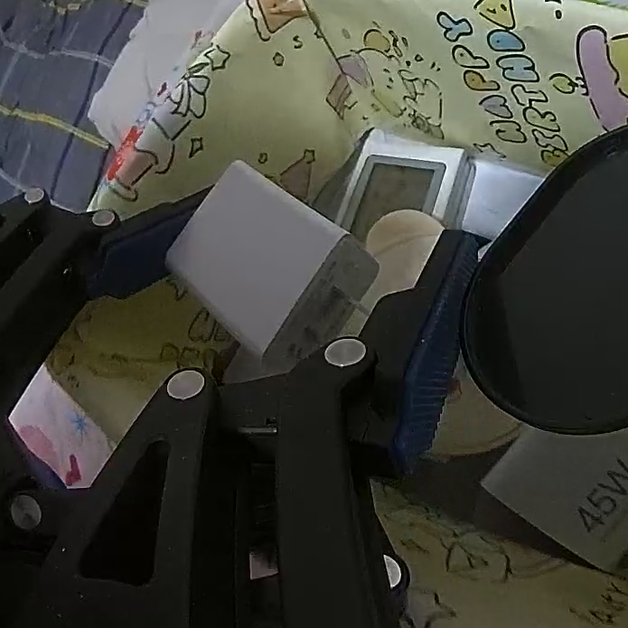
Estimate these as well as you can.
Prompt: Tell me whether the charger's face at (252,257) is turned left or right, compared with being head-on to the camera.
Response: Left

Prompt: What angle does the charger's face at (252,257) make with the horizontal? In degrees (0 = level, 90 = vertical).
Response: 4 degrees

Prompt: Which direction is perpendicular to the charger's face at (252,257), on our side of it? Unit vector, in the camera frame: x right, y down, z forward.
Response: x=-0.43, y=-0.25, z=-0.87

